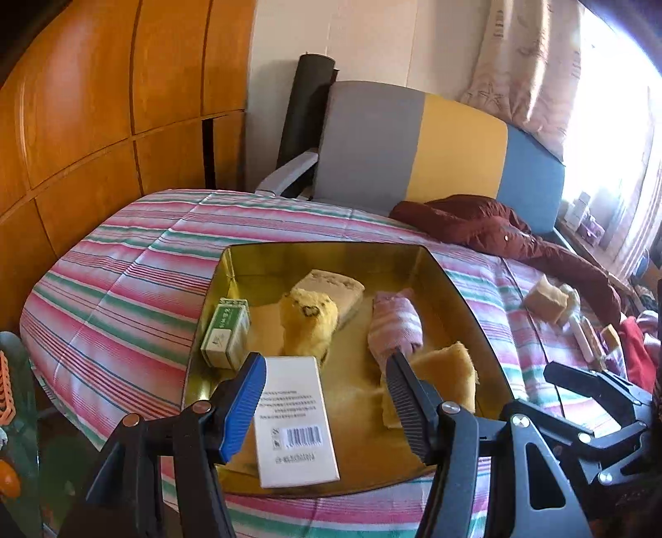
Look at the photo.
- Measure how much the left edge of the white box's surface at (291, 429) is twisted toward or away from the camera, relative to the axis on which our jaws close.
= 9 deg toward.
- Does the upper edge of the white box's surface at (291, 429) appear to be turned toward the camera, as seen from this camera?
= No.
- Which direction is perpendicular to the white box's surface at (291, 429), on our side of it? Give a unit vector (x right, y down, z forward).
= x=0.18, y=-0.76, z=-0.63
